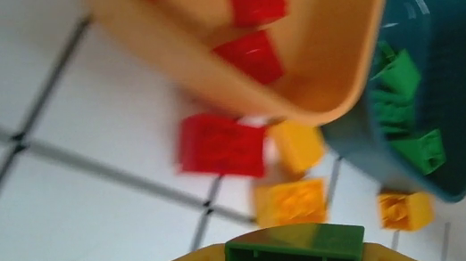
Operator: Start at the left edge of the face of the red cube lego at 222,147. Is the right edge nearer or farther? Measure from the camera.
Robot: Farther
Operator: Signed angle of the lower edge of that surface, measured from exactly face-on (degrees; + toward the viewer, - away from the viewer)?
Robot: 1
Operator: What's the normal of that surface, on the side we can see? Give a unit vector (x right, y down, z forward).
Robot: [0.51, -0.06, -0.86]
